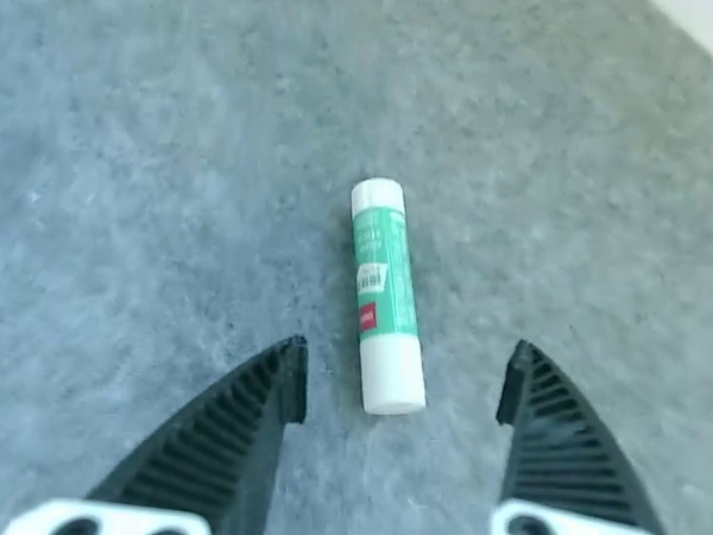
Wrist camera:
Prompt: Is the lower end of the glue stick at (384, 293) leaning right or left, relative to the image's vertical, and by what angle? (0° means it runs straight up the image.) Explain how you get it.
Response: Ends: lower (393, 414); upper (375, 178)
Result: Right by 4 degrees

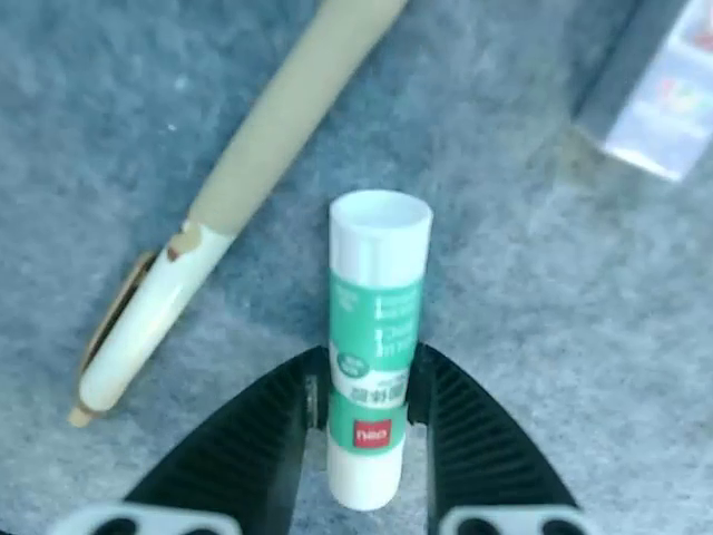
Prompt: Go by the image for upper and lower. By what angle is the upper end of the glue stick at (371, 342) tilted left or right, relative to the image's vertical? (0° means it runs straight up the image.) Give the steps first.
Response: Ends: upper (376, 190); lower (365, 510)
Result: Right by 2 degrees

